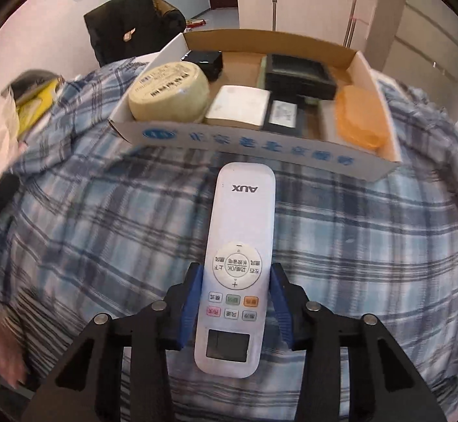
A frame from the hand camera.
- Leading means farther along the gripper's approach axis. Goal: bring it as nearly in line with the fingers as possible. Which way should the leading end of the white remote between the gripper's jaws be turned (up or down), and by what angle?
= turn it 59° down
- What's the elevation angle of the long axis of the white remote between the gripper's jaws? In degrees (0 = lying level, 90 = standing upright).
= 2°
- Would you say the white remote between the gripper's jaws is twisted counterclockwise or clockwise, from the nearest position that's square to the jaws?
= clockwise
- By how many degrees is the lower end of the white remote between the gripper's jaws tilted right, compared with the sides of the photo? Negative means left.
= -7
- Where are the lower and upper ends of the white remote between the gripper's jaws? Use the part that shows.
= x=223, y=376 and x=250, y=163
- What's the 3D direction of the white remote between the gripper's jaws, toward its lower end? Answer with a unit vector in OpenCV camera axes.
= [-0.13, 0.95, -0.30]
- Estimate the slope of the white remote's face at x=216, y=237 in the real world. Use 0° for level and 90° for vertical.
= 3°
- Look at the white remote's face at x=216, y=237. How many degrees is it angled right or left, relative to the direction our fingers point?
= 3° left
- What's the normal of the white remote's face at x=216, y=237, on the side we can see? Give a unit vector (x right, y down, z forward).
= [-0.06, -0.31, -0.95]
